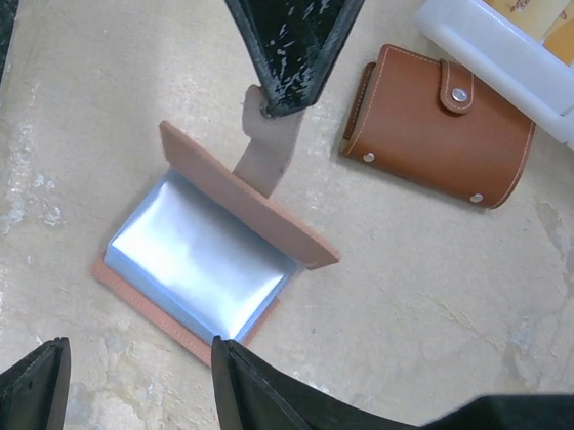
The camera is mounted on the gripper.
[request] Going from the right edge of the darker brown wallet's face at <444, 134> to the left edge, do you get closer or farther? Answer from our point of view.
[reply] closer
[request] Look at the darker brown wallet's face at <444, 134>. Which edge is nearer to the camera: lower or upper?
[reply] the lower edge
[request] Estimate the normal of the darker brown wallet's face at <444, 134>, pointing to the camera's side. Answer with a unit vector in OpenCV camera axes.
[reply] (0.27, -0.16, -0.95)
